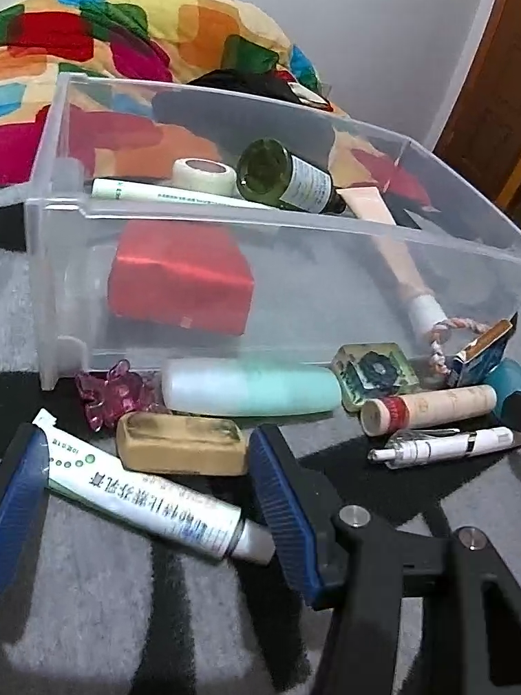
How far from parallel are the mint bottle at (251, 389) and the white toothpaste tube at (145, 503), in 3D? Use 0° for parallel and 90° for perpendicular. 28°
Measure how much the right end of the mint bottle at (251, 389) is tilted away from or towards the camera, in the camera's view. away by 27°
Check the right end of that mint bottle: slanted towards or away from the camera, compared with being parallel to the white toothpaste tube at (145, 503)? away
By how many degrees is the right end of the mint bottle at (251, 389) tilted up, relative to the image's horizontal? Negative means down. -2
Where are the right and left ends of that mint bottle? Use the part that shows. (340, 391) and (161, 385)
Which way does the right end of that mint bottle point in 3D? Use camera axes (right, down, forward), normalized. x=0.89, y=0.07, z=0.45
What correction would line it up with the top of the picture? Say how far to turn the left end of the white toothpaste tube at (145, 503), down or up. turn it down by 23°
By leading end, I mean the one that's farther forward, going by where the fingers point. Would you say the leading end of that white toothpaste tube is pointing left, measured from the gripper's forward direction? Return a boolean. true
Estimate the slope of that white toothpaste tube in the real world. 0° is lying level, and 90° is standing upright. 0°
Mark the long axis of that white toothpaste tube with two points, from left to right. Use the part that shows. (21, 443) and (274, 552)
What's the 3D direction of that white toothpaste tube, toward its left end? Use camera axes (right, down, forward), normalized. x=-0.93, y=-0.36, z=-0.07
